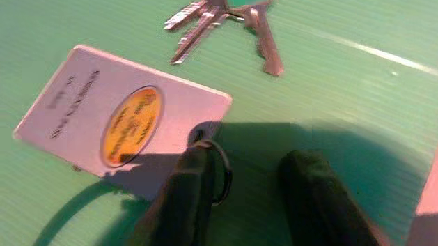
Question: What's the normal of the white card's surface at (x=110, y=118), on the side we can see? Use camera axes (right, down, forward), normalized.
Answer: x=-0.20, y=-0.33, z=-0.92

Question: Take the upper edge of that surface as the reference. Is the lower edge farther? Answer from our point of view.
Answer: Nope.

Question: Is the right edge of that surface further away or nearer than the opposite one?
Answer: Nearer.

